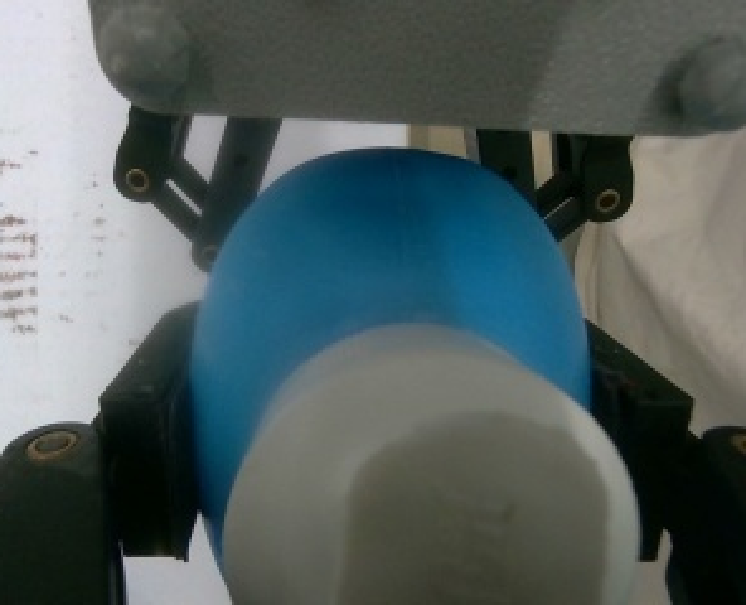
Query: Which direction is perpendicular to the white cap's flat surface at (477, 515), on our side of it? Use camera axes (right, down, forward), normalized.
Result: [0.13, 0.07, -0.99]
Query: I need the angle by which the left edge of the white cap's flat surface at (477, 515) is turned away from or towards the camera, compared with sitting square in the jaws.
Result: towards by 1 degree
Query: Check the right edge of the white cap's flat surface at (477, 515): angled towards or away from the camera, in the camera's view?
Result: away
